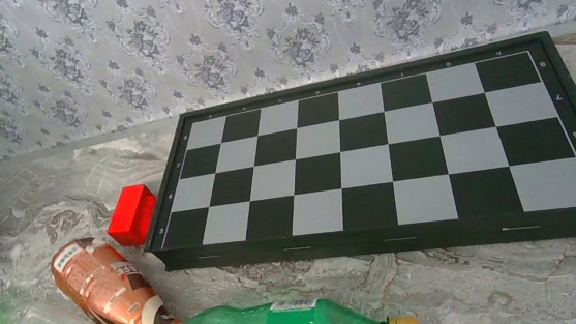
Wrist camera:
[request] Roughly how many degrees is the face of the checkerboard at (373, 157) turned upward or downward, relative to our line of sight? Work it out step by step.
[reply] Normal (right, down, forward): (-0.27, -0.65, -0.71)
Result: 41 degrees up
